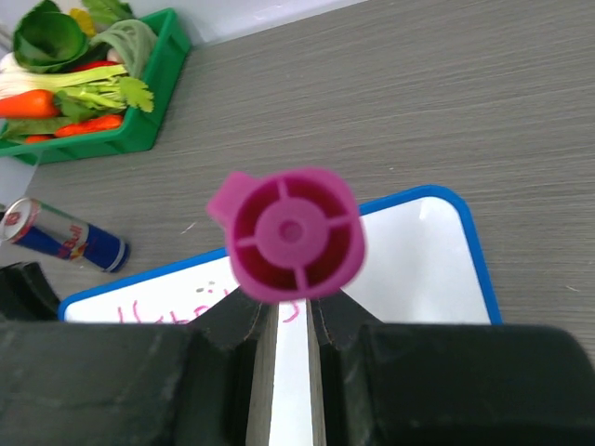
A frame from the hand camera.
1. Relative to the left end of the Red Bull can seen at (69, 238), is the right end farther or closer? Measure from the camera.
farther
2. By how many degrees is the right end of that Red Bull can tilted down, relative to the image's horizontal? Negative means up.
19
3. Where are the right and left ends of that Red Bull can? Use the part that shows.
(126, 258) and (1, 214)
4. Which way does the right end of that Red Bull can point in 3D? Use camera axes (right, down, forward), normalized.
(0.48, 0.37, 0.80)
